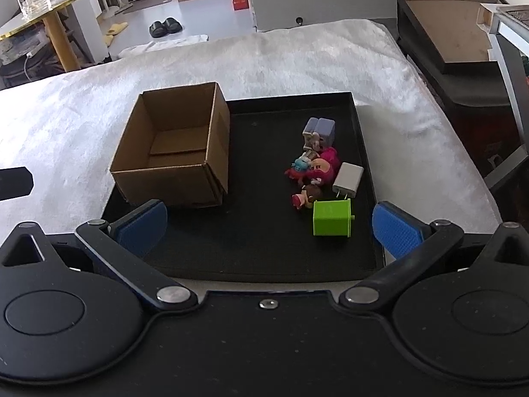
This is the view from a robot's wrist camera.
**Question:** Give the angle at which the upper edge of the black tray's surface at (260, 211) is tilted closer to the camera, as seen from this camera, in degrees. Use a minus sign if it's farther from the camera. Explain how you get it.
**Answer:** Normal (right, down, forward): (-0.14, -0.58, -0.80)
Result: -34

